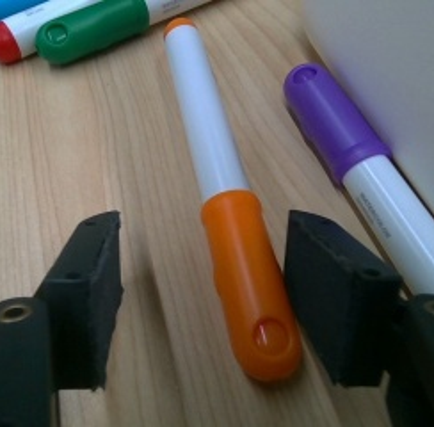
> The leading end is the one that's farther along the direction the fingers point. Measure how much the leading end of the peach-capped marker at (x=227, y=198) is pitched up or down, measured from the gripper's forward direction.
up by 41°
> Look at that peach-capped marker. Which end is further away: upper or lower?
the upper end
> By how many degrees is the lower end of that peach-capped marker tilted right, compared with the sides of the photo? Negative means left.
16
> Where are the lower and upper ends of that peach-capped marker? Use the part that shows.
(x=278, y=379) and (x=176, y=18)
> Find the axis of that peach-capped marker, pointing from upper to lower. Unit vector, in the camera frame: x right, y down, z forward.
x=0.22, y=0.85, z=-0.49
